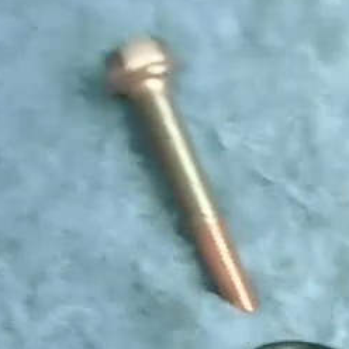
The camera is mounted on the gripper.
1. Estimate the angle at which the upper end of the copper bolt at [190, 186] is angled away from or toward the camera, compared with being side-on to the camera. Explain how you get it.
Ends: upper [128, 41]; lower [244, 314]
Axis, lower to upper (right, down, forward): x=-0.38, y=-0.92, z=-0.09
Result: 7° toward
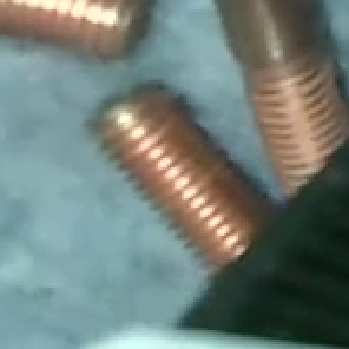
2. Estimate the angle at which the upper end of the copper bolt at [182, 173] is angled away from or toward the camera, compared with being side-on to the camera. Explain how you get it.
Ends: upper [115, 99]; lower [249, 246]
Axis, lower to upper (right, down, forward): x=-0.64, y=-0.73, z=-0.25
Result: 15° toward
